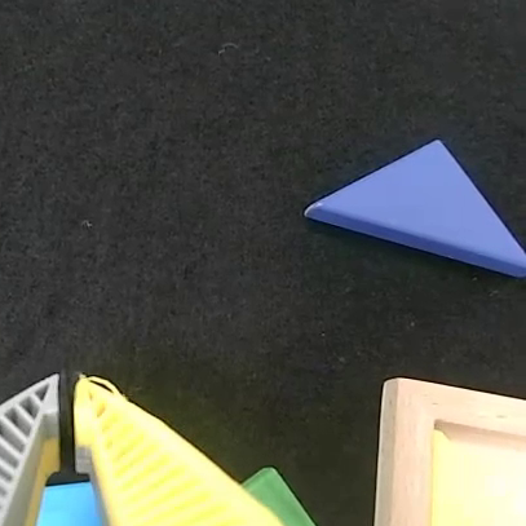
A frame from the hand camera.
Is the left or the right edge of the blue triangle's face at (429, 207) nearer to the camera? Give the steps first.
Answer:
Normal (right, down, forward): x=0.24, y=-0.27, z=-0.93
Result: The left edge
